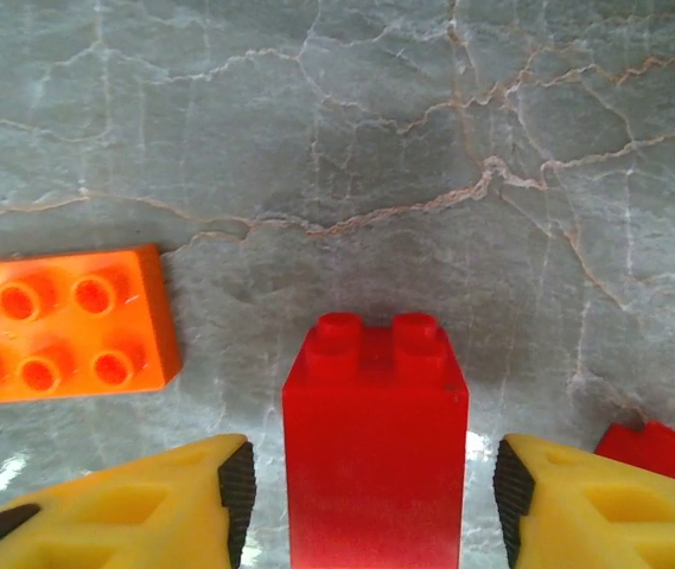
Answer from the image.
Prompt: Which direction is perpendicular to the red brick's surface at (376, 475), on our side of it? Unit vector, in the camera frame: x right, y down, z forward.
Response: (-0.12, 0.23, -0.97)

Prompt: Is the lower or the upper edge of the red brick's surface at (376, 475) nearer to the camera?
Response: The upper edge.

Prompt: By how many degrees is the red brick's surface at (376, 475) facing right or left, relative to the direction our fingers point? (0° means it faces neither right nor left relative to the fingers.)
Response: Left by 3 degrees.

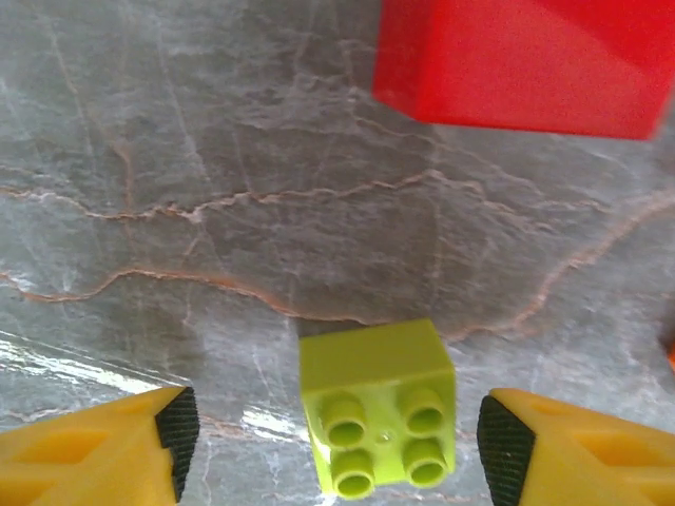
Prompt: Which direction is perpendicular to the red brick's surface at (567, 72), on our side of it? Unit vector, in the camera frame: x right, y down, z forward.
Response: (0.10, 0.43, -0.90)

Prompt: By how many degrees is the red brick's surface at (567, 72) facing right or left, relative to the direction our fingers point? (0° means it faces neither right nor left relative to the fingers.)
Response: Right by 6 degrees.

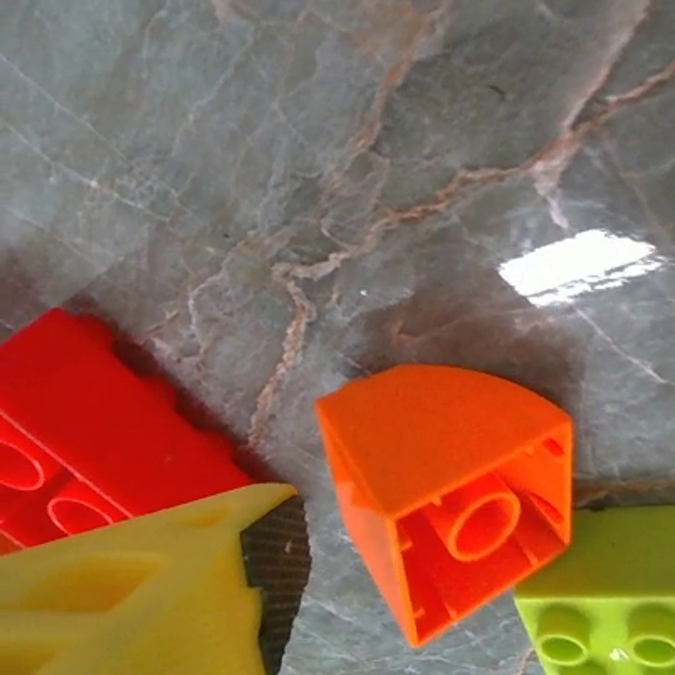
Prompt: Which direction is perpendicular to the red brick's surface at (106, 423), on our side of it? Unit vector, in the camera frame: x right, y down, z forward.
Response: (0.64, -0.38, -0.67)

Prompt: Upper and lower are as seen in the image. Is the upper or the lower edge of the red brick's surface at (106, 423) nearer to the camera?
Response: The lower edge.

